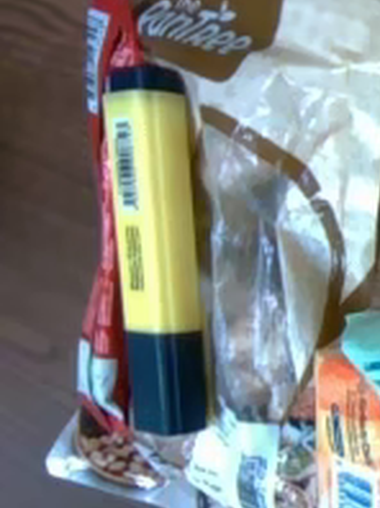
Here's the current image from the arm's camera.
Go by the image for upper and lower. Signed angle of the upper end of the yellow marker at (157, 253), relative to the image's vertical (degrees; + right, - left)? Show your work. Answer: Ends: upper (139, 63); lower (175, 434)
Result: -5
